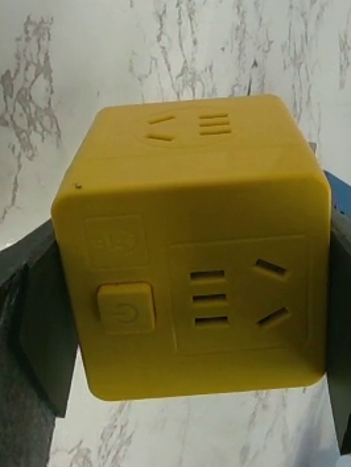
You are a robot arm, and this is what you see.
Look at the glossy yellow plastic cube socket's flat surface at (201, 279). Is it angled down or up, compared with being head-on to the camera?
Down.
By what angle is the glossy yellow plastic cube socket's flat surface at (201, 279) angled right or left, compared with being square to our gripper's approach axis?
Right by 3°.
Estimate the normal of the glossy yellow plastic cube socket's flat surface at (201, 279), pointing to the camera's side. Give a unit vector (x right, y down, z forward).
x=-0.01, y=0.46, z=-0.89
